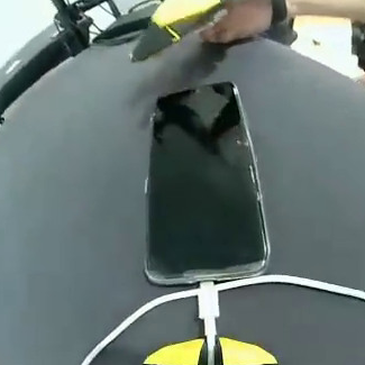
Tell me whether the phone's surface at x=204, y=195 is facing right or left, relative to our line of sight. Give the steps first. Normal (right, down, forward): [-0.29, -0.49, -0.82]
Result: Left
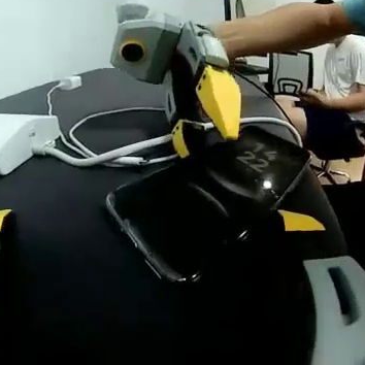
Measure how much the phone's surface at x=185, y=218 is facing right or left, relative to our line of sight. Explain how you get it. Normal (right, down, forward): [0.01, -0.75, -0.66]
Result: Right by 2°
